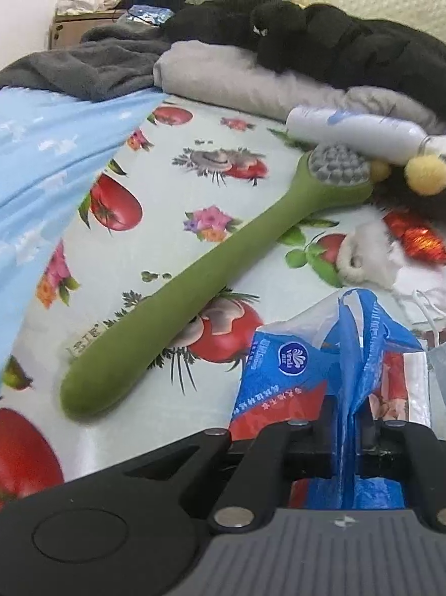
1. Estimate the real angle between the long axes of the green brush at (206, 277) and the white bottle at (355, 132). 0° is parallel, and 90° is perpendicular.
76 degrees.
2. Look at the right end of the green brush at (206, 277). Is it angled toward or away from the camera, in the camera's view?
Away.
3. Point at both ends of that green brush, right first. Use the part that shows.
(362, 154) and (67, 415)
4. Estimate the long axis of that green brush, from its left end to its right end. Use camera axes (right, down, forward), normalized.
[0.58, -0.56, 0.59]
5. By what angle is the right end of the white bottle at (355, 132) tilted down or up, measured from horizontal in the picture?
Down by 13 degrees.
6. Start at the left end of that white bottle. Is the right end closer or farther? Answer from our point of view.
Closer.
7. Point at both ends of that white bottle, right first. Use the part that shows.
(424, 150) and (286, 119)
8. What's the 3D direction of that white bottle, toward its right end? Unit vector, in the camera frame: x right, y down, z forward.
[0.64, 0.40, -0.66]
